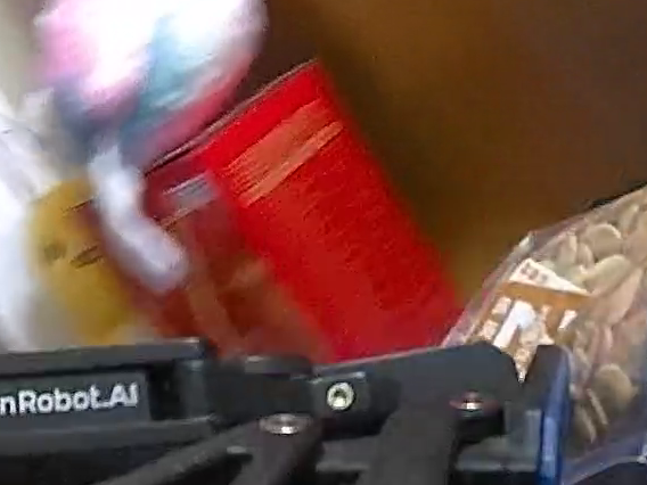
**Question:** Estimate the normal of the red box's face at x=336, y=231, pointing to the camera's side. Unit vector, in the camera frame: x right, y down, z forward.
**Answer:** [0.54, -0.14, -0.83]

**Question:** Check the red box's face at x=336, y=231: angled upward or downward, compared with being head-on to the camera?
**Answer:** up

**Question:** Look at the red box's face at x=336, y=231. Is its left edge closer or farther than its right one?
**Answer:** closer

